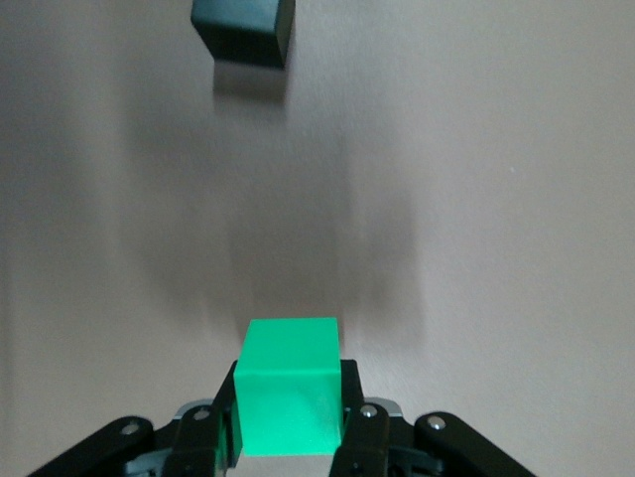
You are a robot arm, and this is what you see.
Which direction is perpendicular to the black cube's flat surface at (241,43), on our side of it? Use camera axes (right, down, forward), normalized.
[-0.14, 0.99, 0.05]
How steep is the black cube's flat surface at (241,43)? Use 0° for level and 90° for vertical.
87°
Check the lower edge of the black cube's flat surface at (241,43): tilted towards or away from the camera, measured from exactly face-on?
away from the camera
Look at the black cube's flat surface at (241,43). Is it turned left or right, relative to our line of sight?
left
